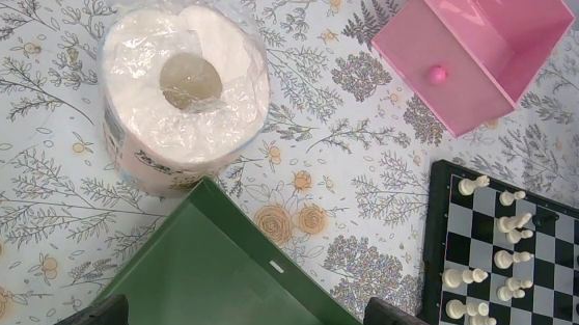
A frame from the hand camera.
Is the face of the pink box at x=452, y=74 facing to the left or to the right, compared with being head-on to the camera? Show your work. Normal (right, down, forward): x=-0.56, y=0.66, z=-0.50
Result: left
